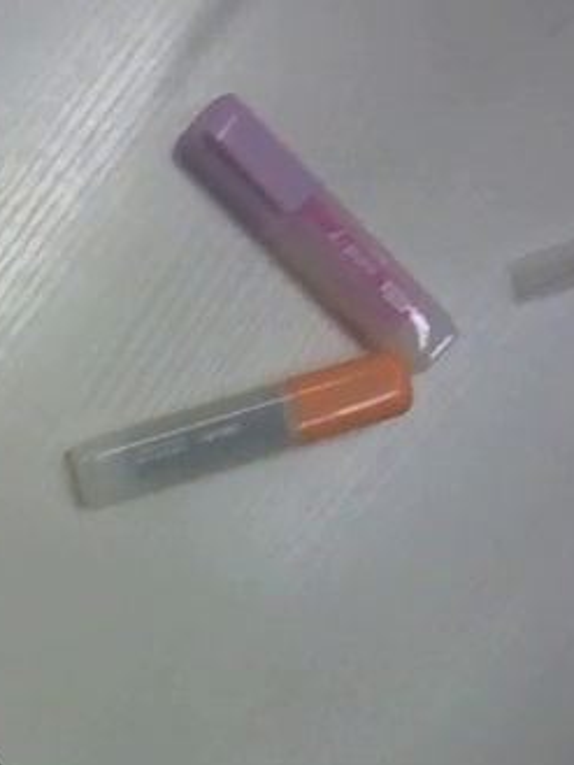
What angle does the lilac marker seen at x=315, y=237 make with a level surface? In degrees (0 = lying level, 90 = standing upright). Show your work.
Ends: lower x=436, y=360; upper x=197, y=117
Axis, upper to lower (right, down, forward): x=0.66, y=0.69, z=0.29
Up: x=0.42, y=-0.04, z=-0.91
Result: 1°
